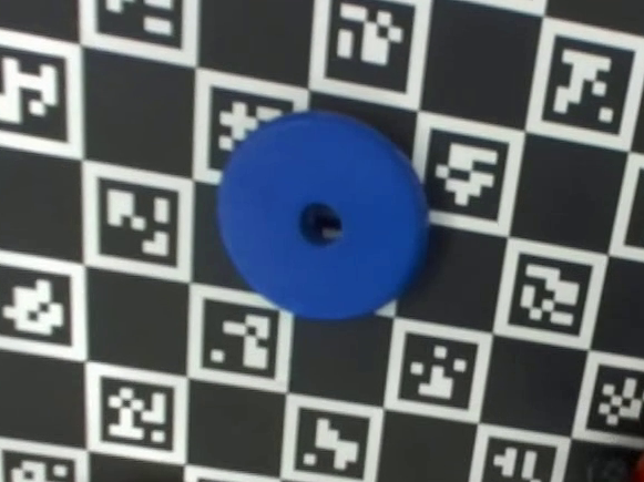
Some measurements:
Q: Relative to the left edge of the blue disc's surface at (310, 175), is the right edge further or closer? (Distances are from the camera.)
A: Closer.
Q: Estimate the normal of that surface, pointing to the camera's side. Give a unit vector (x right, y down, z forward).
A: x=-0.25, y=0.14, z=-0.96
